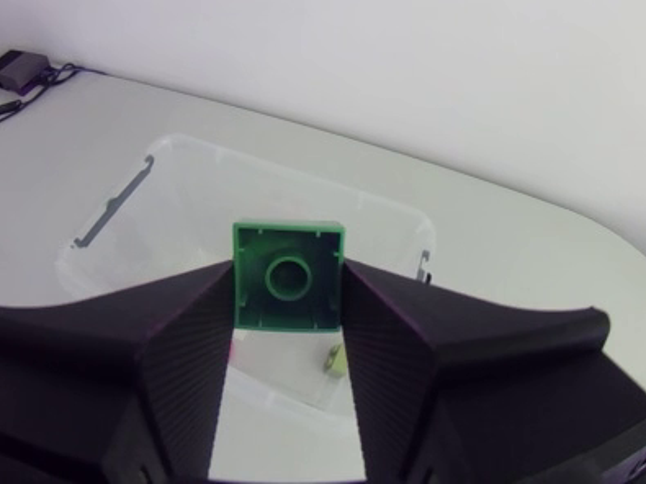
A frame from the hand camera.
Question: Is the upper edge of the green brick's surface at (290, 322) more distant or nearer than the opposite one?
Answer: nearer

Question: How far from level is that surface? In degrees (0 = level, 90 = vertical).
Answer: 41°

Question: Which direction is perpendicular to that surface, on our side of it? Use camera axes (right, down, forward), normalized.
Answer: [0.08, 0.15, -0.99]

